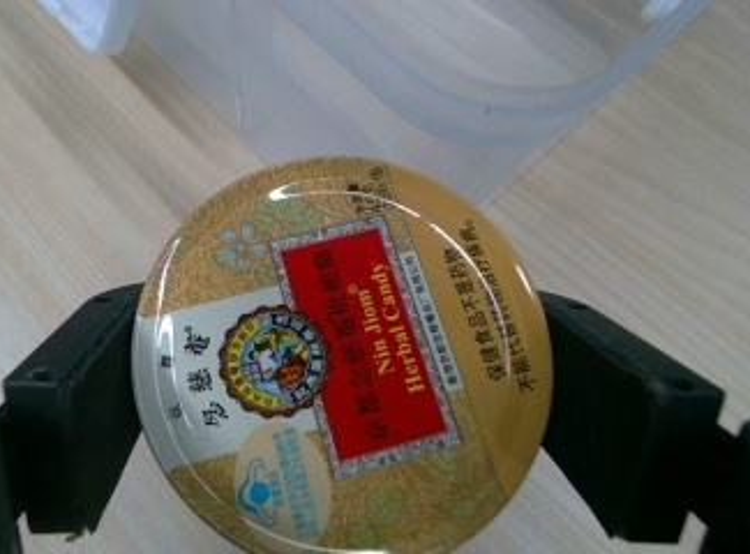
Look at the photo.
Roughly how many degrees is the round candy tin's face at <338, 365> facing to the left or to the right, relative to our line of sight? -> to the right by 7°
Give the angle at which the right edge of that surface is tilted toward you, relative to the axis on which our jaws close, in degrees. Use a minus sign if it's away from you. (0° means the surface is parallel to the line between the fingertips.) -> 0
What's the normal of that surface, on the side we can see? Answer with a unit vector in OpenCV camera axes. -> [0.18, -0.28, -0.94]
